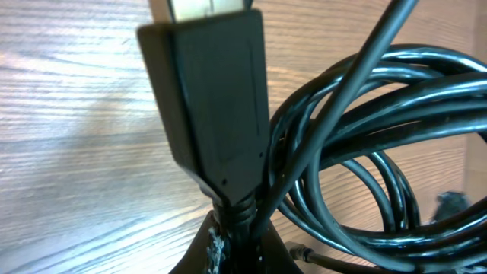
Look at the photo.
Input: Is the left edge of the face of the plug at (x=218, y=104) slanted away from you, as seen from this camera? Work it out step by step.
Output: Normal (right, down, forward): [0.67, 0.25, -0.70]
Result: No
